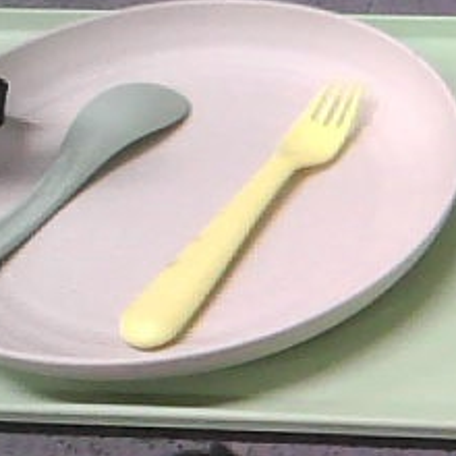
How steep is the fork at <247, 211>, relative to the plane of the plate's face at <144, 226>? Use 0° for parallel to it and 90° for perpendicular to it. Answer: 0°
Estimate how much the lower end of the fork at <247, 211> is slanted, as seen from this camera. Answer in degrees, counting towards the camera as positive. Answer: 40
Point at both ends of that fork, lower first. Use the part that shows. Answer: <132, 346> and <357, 82>
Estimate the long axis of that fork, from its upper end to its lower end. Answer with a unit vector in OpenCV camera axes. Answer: (-0.51, 0.61, -0.61)
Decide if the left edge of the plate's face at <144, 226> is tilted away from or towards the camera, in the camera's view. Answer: away
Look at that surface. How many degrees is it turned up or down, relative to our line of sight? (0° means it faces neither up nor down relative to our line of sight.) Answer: 51° up
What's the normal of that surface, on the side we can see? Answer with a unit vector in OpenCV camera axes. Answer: (-0.16, -0.76, -0.63)
